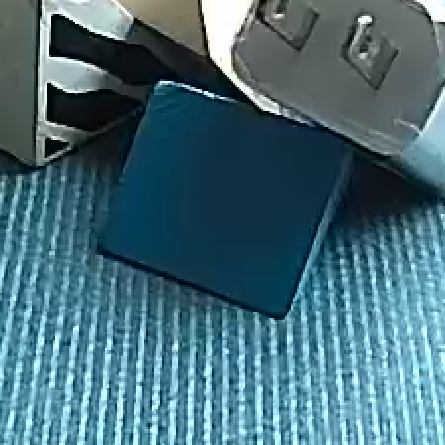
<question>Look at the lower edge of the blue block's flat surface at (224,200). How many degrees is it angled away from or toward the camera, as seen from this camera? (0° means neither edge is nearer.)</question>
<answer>6° toward</answer>
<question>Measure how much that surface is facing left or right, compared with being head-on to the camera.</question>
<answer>10° left</answer>
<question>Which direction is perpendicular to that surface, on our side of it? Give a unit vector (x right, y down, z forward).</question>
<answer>x=-0.18, y=-0.09, z=-0.98</answer>
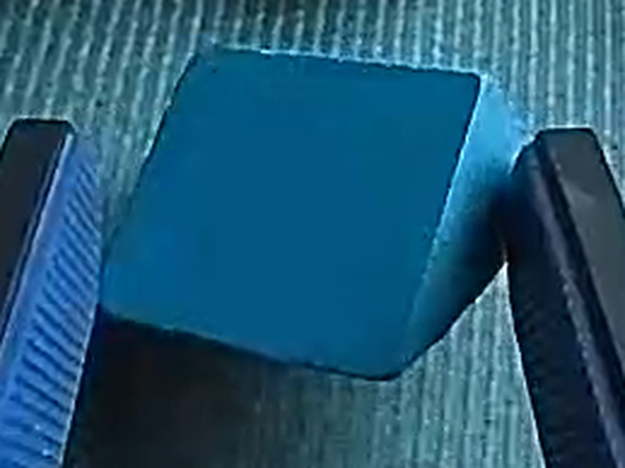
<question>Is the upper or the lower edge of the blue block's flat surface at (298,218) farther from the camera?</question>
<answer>Upper</answer>
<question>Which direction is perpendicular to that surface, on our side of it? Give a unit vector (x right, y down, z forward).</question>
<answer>x=-0.31, y=-0.28, z=-0.91</answer>
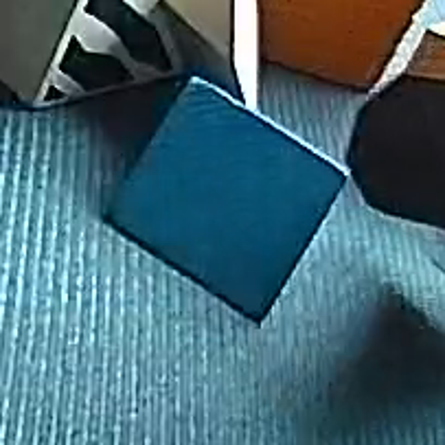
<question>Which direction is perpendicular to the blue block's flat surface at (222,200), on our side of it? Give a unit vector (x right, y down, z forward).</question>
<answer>x=0.08, y=-0.13, z=-0.99</answer>
